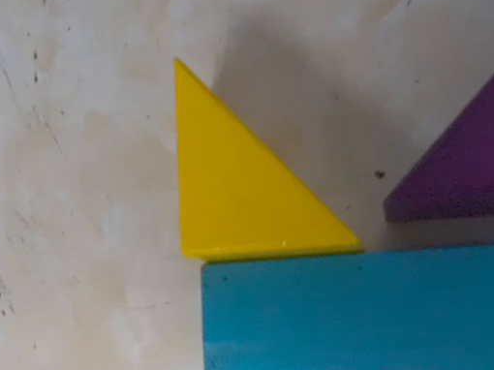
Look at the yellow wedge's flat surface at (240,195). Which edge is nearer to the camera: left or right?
Right

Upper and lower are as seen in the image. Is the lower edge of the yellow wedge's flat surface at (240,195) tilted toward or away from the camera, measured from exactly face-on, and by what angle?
11° toward

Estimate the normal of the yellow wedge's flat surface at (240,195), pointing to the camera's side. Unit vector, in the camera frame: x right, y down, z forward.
[-0.22, -0.20, -0.95]

